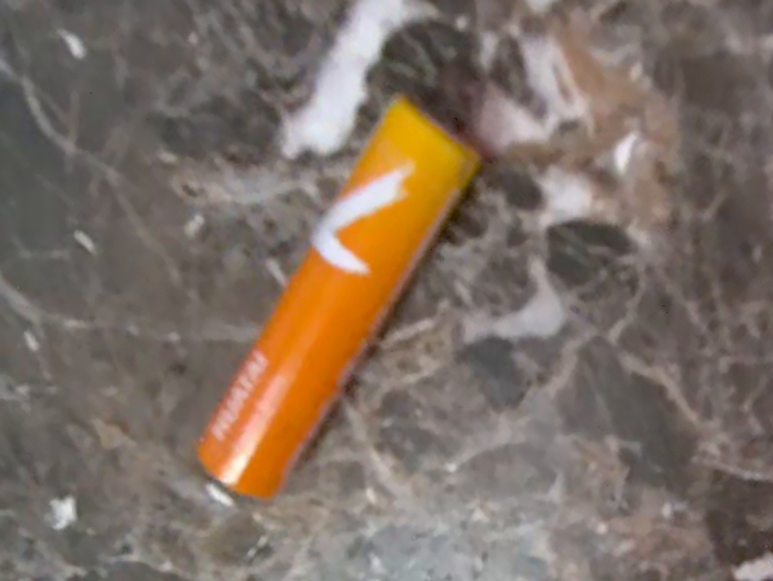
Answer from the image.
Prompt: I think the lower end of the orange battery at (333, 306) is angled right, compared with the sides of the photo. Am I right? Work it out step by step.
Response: Ends: lower (228, 487); upper (439, 123)
Result: no

